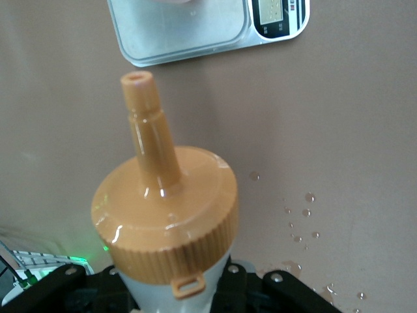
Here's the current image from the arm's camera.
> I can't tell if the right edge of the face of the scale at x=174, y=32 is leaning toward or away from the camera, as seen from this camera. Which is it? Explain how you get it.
Normal (right, down, forward): x=-0.28, y=0.39, z=-0.87
Result: Toward the camera
